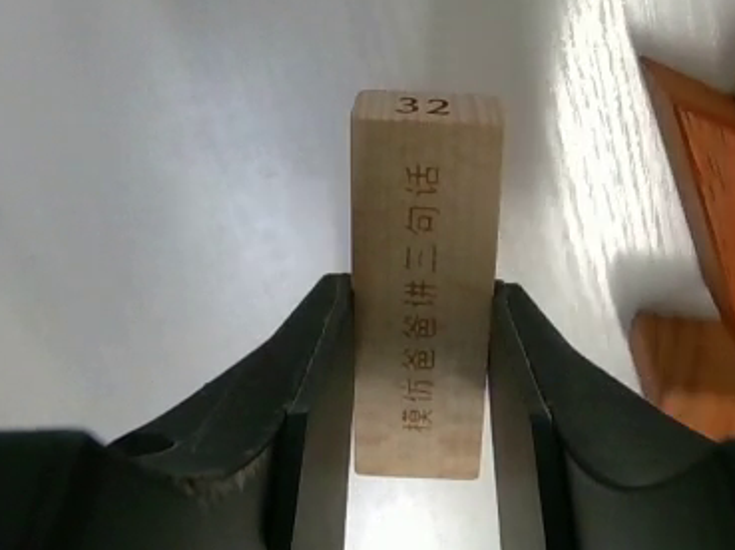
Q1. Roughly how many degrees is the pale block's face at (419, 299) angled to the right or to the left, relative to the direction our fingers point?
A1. 3 degrees left

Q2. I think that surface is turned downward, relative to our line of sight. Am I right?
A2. yes

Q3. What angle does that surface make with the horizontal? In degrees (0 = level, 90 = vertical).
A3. 1 degree

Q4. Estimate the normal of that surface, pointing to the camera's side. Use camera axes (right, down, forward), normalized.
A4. [-0.10, 0.51, -0.86]

